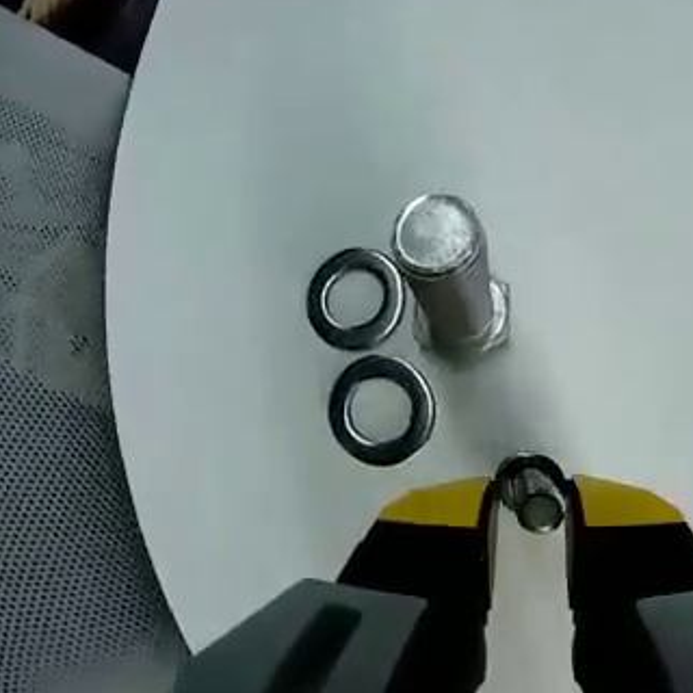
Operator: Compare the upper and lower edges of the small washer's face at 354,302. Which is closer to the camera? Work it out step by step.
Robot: Normal (right, down, forward): x=-0.35, y=-0.21, z=-0.91
Result: Lower
